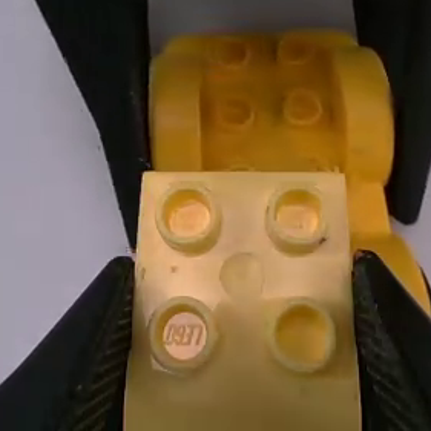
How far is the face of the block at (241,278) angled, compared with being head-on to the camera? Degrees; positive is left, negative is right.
4
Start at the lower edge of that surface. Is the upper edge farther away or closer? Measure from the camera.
Farther away.
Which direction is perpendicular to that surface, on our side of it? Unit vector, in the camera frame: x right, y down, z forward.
x=-0.10, y=-0.24, z=-0.97
